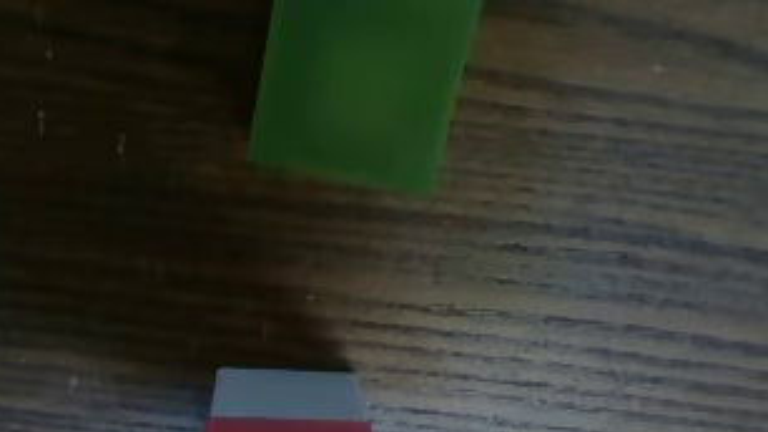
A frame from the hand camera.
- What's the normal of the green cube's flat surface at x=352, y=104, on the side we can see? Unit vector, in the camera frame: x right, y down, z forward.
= (0.01, 0.15, -0.99)
